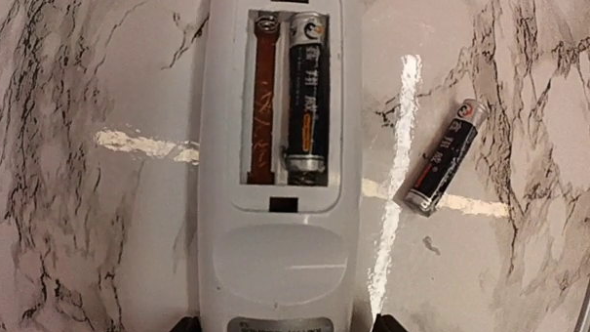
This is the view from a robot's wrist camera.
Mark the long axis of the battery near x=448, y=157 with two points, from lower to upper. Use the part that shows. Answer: x=415, y=210 and x=478, y=101
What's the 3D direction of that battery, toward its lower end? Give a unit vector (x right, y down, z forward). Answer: x=-0.58, y=0.81, z=-0.06
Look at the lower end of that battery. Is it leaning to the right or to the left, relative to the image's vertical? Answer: to the left
